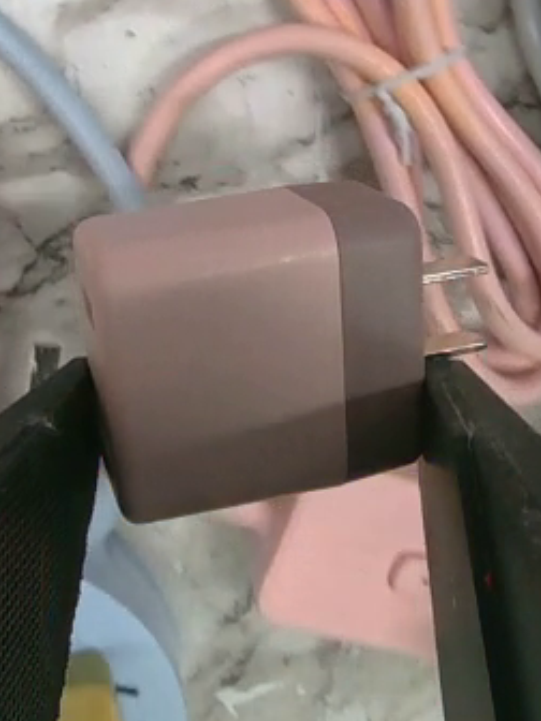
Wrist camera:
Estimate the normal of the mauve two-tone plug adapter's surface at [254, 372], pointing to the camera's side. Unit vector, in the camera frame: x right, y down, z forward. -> (0.14, 0.45, -0.88)
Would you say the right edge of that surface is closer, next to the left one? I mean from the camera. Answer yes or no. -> No
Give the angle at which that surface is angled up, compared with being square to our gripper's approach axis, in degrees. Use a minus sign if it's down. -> 29
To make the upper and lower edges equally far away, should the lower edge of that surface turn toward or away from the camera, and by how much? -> Turn it toward the camera by 28 degrees
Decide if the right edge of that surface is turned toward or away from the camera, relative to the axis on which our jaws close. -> Away
